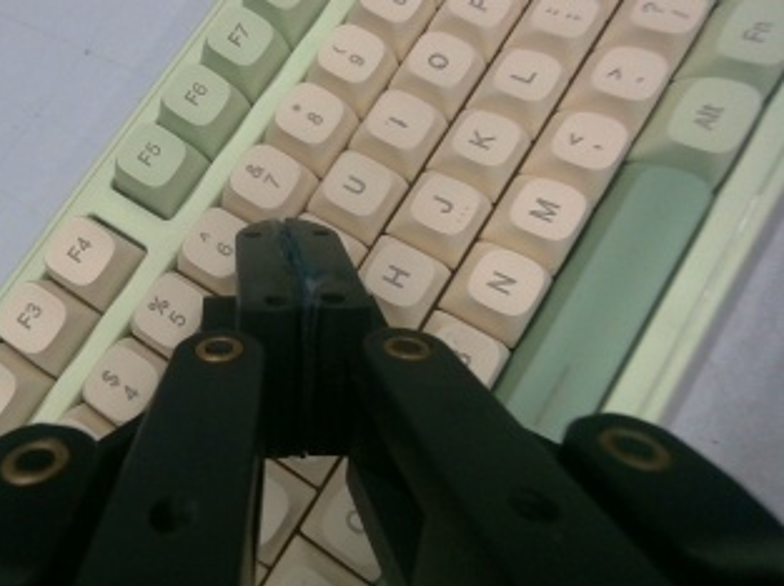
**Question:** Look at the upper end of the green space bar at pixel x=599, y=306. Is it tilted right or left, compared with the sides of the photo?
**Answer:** Right.

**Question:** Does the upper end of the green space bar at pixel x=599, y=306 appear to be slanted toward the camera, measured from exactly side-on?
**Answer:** No.

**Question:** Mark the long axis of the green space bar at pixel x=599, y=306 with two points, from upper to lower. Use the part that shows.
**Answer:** x=679, y=170 and x=528, y=427

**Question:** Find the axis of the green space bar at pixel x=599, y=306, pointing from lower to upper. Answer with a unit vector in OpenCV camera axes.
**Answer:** x=0.52, y=-0.80, z=0.31

